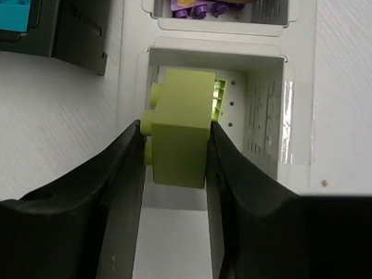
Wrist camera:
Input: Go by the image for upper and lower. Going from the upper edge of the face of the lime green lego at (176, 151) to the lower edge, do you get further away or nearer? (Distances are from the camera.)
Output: further away
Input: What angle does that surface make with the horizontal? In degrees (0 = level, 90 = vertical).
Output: 37 deg
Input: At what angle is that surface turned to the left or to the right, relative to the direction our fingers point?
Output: to the left by 5 deg
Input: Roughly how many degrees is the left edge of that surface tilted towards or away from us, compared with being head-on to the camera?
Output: away from us by 9 deg
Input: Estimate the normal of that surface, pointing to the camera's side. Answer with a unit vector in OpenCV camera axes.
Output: [-0.10, 0.67, -0.74]
